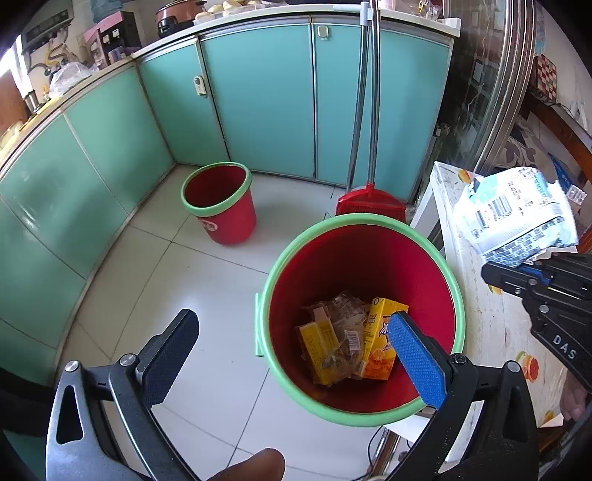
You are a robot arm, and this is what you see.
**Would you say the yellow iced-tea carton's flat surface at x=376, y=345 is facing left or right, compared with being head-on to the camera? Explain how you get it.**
Normal (right, down, forward): (0.22, -0.24, -0.95)
Result: right

